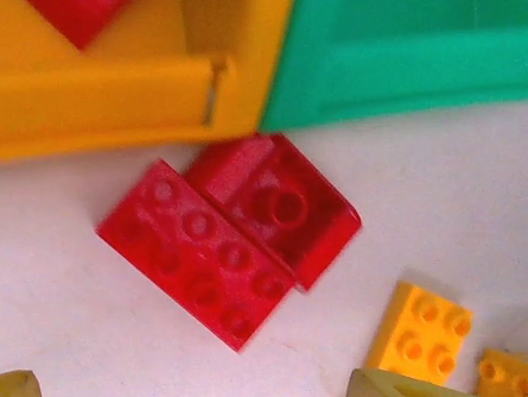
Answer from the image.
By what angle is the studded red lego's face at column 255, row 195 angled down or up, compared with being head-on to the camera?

2° down

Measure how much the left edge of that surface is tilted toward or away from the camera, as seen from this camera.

18° toward

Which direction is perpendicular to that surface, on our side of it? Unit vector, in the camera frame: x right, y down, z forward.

x=0.33, y=0.04, z=-0.94

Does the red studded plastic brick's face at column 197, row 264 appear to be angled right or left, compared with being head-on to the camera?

right

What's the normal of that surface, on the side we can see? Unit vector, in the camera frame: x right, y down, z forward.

x=0.30, y=0.07, z=-0.95

